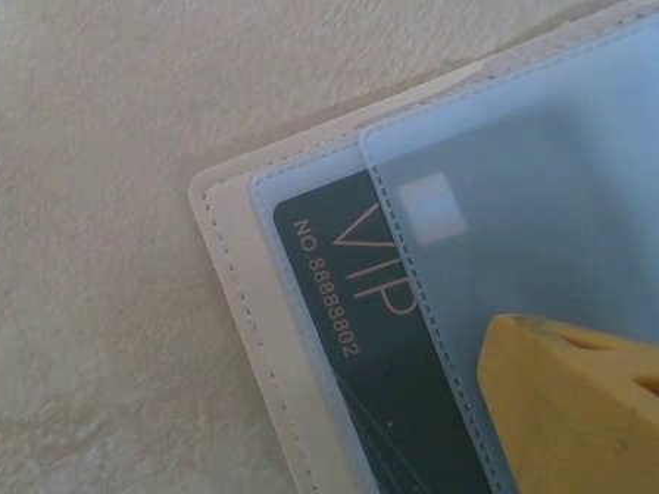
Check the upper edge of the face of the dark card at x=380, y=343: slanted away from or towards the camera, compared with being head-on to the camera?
Towards.
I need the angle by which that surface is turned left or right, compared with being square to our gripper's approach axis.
23° left.
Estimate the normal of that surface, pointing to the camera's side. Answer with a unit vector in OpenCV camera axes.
(-0.12, 0.15, -0.98)
